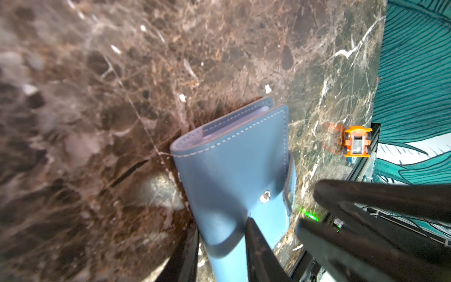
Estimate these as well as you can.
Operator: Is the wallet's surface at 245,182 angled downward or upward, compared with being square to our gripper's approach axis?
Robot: Up.
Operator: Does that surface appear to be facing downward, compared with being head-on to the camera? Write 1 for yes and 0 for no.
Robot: 1
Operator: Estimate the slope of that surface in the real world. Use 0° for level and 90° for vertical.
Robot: 2 degrees.
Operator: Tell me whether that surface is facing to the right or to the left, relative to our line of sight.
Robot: Right.
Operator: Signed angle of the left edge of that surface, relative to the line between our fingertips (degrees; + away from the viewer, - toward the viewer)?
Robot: -36
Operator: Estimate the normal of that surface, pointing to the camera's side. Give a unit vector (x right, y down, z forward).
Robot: (0.62, 0.25, -0.75)
